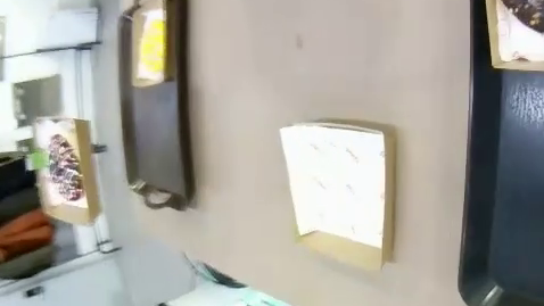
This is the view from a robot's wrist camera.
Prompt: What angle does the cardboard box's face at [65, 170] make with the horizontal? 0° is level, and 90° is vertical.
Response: 19°.

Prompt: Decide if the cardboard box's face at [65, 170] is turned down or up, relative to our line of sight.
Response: Down.

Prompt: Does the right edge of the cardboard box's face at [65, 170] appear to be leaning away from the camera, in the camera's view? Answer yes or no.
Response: No.

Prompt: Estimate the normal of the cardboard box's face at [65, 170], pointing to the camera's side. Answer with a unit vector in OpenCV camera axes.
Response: x=-0.51, y=0.14, z=-0.85

